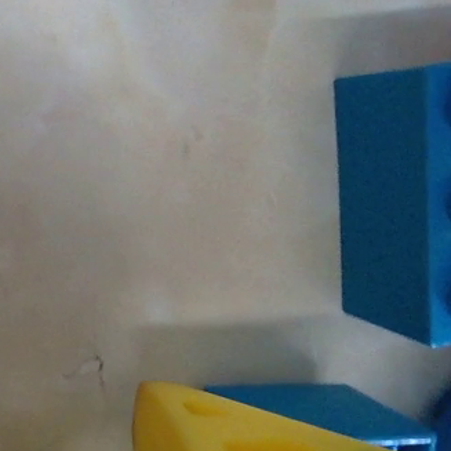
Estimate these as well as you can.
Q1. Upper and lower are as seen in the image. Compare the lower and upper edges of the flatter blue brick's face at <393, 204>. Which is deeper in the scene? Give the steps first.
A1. Normal (right, down, forward): (-0.83, 0.17, -0.53)
Result: the lower edge

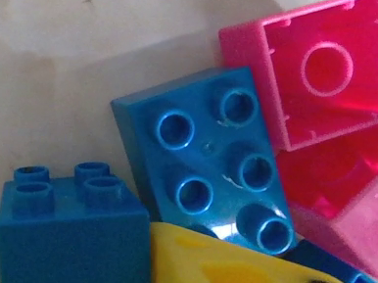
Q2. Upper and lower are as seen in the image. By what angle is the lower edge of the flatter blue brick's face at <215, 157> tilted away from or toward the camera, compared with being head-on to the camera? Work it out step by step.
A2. Normal (right, down, forward): (0.33, 0.19, -0.92)
Result: 14° away from the camera

